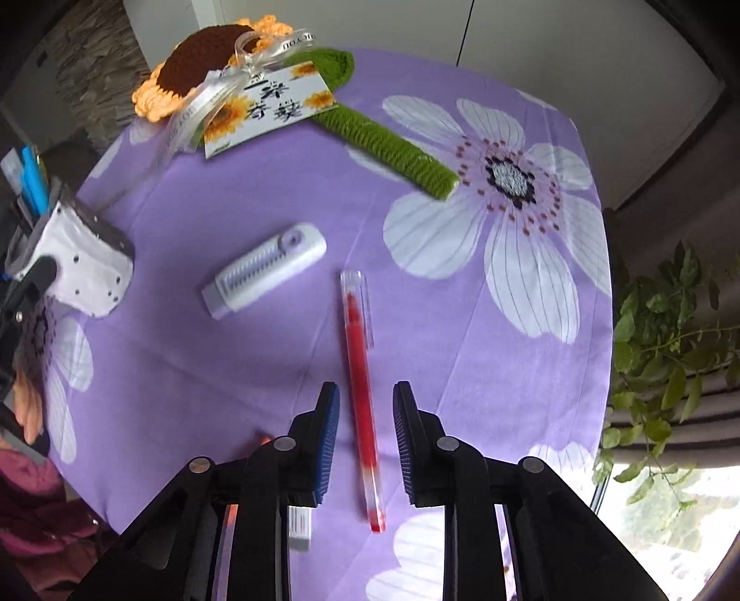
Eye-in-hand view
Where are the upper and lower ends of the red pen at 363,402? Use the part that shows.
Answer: 351,270 and 376,532
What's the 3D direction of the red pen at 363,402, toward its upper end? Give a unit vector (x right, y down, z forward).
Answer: [-0.10, -0.94, 0.32]
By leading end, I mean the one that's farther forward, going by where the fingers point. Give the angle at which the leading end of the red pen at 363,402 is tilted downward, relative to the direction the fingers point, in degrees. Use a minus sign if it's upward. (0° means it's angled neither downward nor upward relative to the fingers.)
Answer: -59
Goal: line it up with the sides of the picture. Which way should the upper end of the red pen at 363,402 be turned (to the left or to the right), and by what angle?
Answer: turn it 5° right
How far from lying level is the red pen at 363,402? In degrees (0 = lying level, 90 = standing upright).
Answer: 0°
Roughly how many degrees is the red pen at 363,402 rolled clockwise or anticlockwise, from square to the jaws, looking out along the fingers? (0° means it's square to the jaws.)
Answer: 6° anticlockwise
